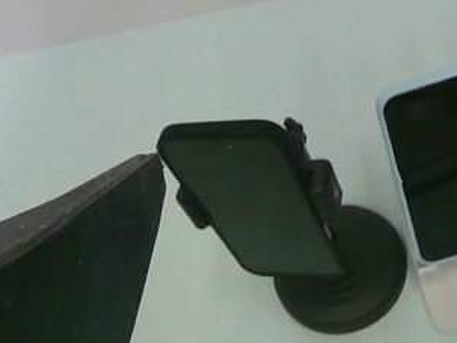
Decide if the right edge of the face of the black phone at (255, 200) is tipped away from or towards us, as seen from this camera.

Towards.

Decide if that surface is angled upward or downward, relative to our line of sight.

Down.

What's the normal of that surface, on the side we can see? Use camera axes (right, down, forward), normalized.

x=-0.26, y=0.79, z=-0.56

